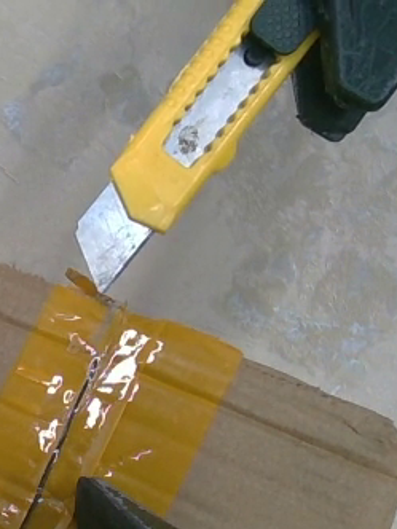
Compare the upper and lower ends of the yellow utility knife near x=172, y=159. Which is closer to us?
Lower

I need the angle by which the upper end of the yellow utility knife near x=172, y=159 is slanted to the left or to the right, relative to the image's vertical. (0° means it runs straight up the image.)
Right by 37°

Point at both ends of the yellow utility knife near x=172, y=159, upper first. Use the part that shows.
x=284, y=13 and x=81, y=277

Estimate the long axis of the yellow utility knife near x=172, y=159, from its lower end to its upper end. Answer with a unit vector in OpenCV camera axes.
[0.57, -0.78, 0.25]

